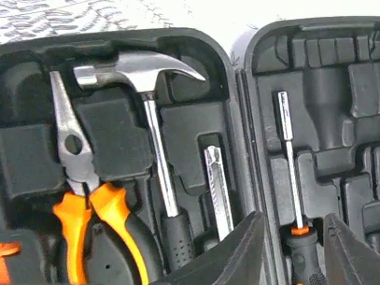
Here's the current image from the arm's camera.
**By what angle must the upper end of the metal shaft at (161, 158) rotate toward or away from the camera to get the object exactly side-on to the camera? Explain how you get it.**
Ends: upper (148, 99); lower (173, 216)
Axis, lower to upper (right, down, forward): x=-0.17, y=-0.98, z=-0.08
Result: turn it away from the camera by 7 deg

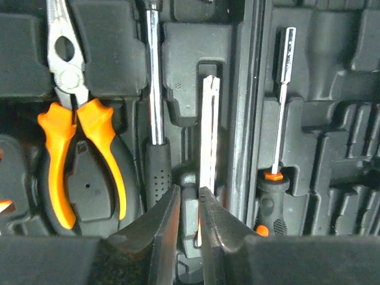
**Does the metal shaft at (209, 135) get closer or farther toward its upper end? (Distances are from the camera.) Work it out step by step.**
Ends: upper (211, 75); lower (206, 192)
Axis, lower to upper (right, down, forward): x=0.03, y=-0.98, z=-0.18
Result: closer

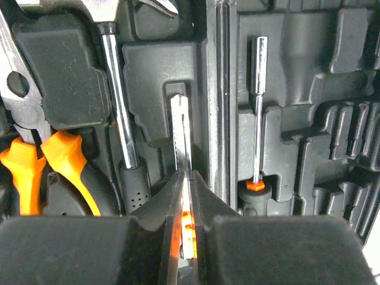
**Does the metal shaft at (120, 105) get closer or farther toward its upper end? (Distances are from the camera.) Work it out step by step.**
Ends: upper (108, 35); lower (131, 168)
Axis, lower to upper (right, down, forward): x=-0.07, y=-0.93, z=-0.36
Result: closer

